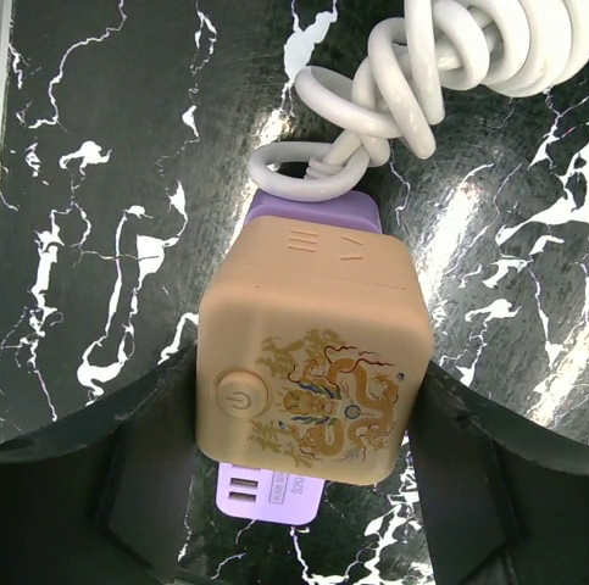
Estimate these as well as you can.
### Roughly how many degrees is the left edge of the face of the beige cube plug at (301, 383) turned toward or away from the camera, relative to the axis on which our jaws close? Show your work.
Normal (right, down, forward): x=-0.09, y=0.36, z=-0.93
Line between the fingertips: x=1.00, y=0.01, z=-0.03
Result: 3° away from the camera

